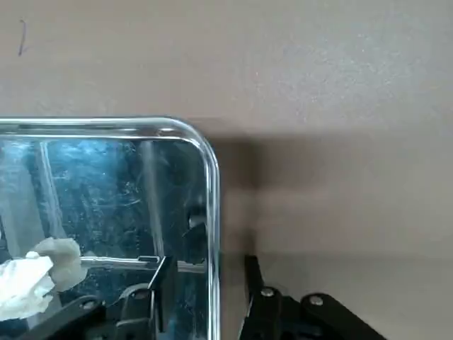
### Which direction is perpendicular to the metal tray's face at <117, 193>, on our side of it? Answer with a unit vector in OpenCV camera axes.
(-0.19, 0.23, -0.96)

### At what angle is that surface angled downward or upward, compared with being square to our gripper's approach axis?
7° downward

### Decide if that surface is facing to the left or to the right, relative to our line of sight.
To the left

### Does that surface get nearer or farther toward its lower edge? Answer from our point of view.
Farther

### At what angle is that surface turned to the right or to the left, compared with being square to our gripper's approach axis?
11° to the left

